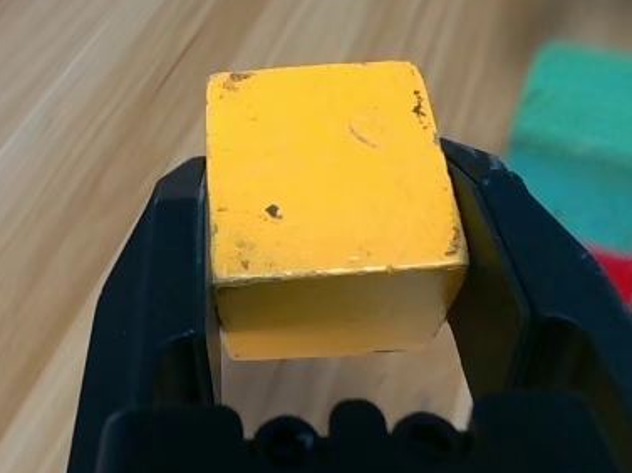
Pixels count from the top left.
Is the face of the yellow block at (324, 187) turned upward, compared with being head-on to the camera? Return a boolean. true
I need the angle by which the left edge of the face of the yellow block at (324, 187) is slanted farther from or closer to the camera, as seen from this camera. 3° closer
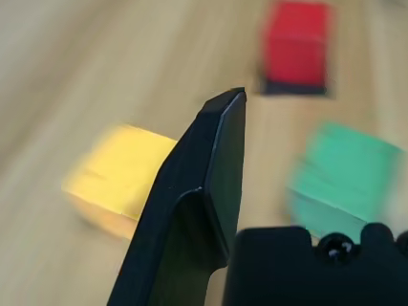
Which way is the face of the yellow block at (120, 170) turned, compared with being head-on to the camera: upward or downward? up
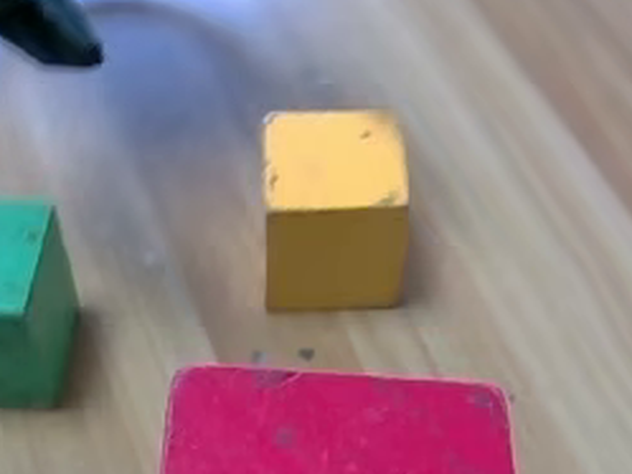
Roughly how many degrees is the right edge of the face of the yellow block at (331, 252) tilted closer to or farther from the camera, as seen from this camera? 6° farther
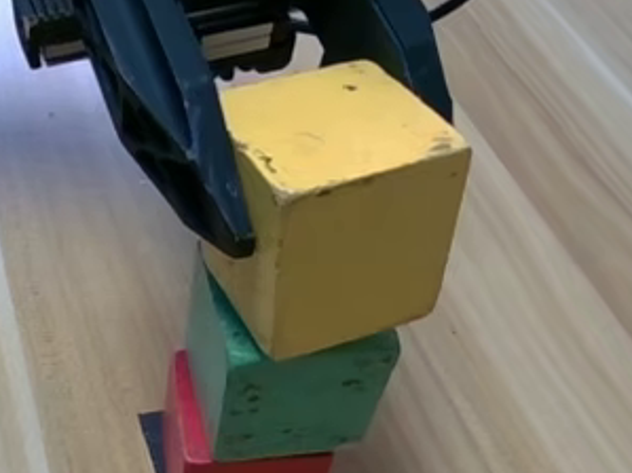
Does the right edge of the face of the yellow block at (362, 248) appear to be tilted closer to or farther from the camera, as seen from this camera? farther
